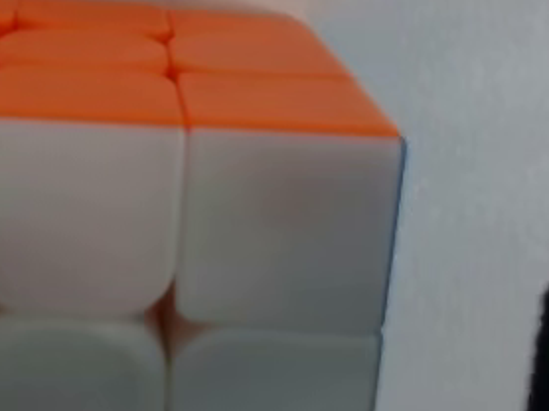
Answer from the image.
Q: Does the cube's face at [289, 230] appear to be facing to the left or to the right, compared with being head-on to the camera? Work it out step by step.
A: Normal (right, down, forward): [0.17, 0.27, -0.95]
Result: Right.
